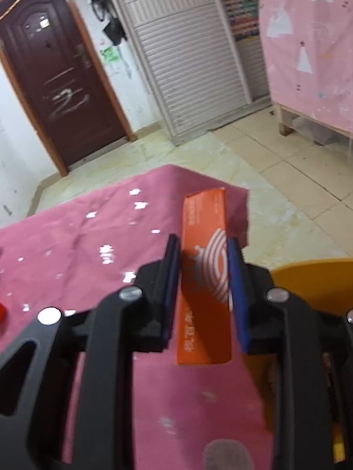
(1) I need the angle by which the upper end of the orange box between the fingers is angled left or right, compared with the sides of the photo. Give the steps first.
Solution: Ends: upper (x=202, y=188); lower (x=202, y=365)
Result: 0 degrees
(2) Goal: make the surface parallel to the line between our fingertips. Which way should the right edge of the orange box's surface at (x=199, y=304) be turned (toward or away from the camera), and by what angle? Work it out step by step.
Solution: Normal (right, down, forward): [-0.31, -0.45, -0.84]
Line between the fingertips: [1.00, 0.01, -0.09]
Result: Turn it away from the camera by 14 degrees
